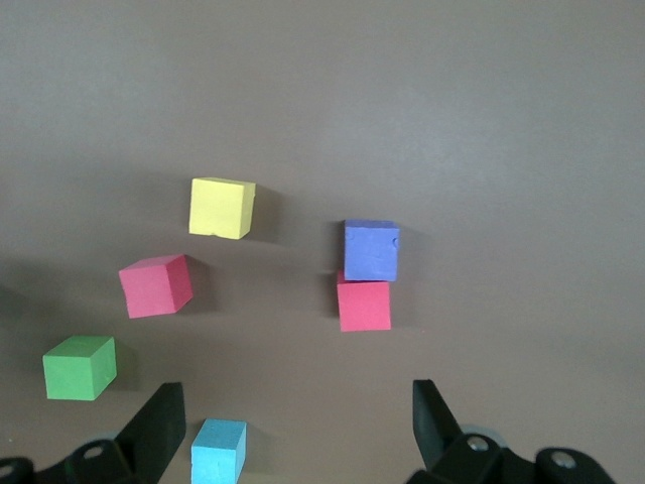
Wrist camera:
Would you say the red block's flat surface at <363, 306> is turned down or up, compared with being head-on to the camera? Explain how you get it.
Normal (right, down, forward): (-0.05, 0.19, -0.98)
Result: down
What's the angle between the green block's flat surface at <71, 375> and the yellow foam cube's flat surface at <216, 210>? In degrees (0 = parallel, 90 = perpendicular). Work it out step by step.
Normal (right, down, forward): (-0.04, 0.17, -0.98)
Other normal: (-0.07, 0.20, -0.98)
Result: 2°
